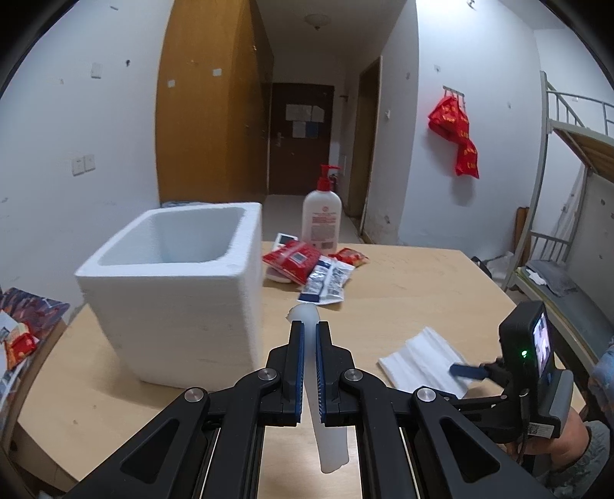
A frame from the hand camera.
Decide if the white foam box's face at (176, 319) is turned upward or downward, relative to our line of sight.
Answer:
Down
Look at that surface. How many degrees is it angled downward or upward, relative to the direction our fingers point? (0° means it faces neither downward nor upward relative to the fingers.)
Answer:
Down by 16 degrees
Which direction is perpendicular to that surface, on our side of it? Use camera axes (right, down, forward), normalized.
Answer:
[0.11, 0.45, -0.89]
